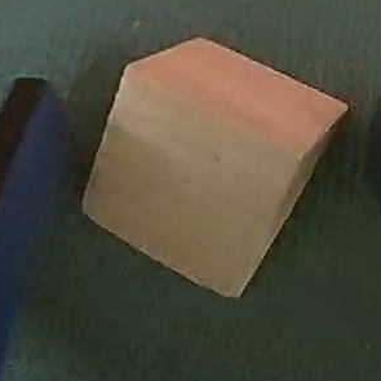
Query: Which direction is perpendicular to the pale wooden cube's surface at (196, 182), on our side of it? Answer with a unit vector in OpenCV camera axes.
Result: x=-0.45, y=0.38, z=-0.81
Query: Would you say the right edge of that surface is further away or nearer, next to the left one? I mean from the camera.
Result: nearer
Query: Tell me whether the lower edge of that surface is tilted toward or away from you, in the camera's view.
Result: away
